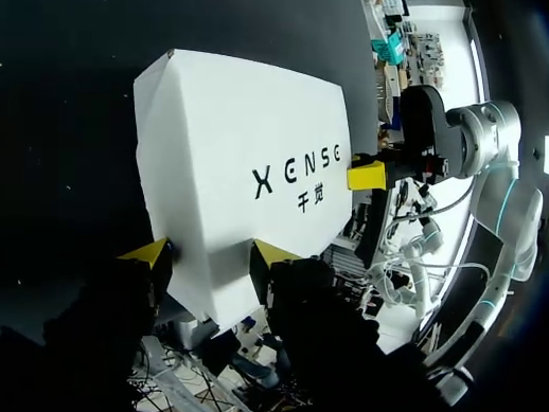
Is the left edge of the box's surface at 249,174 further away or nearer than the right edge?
nearer
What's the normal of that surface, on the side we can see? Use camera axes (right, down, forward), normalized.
(0.81, 0.15, -0.57)
